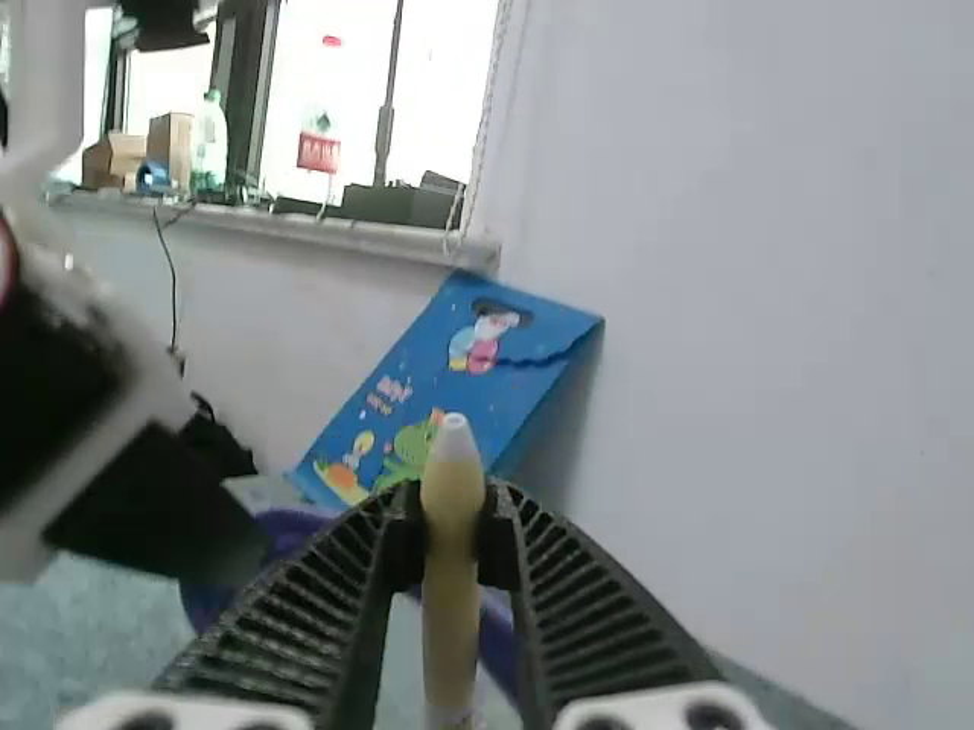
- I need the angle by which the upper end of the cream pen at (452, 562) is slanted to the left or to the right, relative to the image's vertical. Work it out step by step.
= Ends: upper (454, 414); lower (449, 729)
Result: right by 1°
